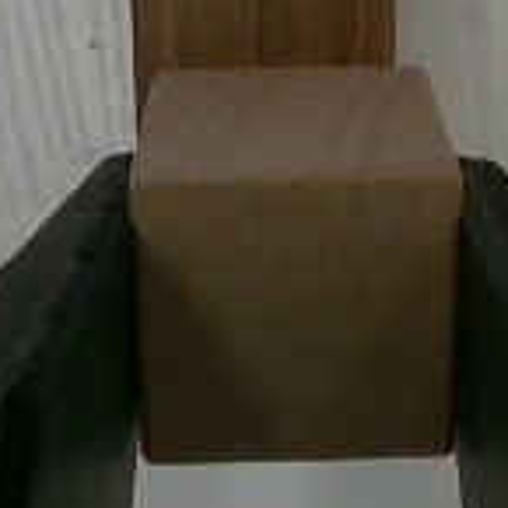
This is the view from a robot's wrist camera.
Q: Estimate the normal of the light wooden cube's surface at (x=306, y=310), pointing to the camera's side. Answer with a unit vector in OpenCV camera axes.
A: [-0.03, 0.39, -0.92]
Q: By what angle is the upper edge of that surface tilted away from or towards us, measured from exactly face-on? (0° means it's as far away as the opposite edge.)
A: Towards us by 25 degrees.
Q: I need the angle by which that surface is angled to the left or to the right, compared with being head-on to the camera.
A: 0 degrees.
